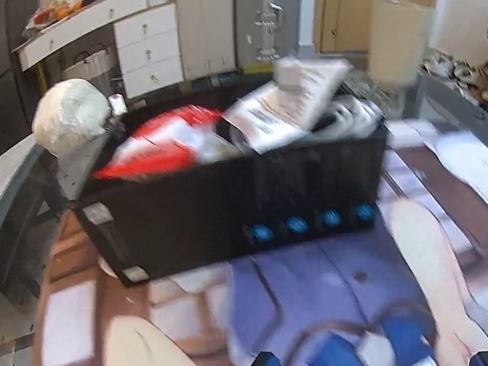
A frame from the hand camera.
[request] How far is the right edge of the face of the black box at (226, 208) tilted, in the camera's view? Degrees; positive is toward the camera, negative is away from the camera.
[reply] -5
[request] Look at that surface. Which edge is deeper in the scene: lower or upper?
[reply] The lower edge
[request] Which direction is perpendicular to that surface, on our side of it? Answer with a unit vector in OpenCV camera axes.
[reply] [0.09, 0.58, -0.81]
